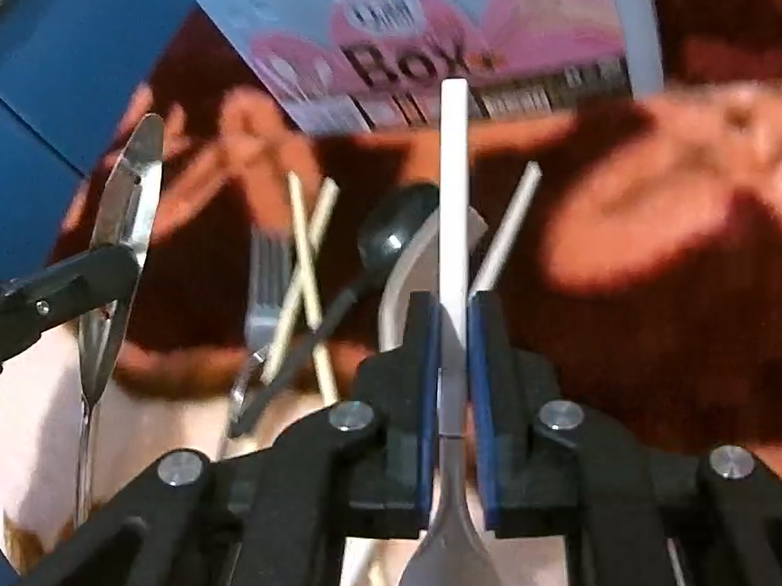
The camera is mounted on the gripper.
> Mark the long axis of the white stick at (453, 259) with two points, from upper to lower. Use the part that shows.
(452, 79) and (454, 438)
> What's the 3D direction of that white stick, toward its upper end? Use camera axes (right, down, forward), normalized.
(0.04, -0.96, 0.26)
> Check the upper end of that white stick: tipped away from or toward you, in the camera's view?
away
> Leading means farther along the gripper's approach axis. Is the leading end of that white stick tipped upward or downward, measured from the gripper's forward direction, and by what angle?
47° up
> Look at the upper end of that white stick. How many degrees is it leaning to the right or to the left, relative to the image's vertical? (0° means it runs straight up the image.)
0°
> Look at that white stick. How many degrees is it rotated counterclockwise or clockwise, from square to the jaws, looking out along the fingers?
0°
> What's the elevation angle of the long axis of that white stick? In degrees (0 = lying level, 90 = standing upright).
10°
